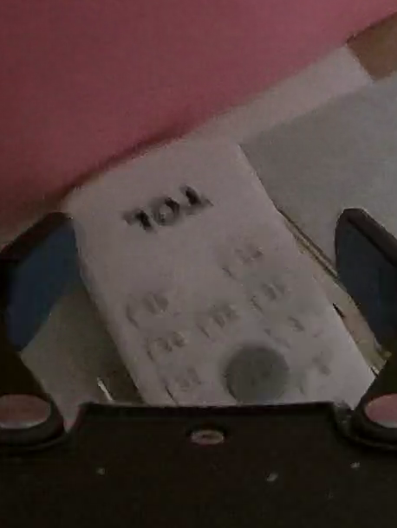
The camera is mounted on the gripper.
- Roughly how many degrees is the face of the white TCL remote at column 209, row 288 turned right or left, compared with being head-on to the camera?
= 4 deg right
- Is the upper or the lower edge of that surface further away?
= upper
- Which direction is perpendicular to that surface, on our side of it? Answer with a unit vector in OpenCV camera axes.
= x=0.06, y=-0.20, z=-0.98
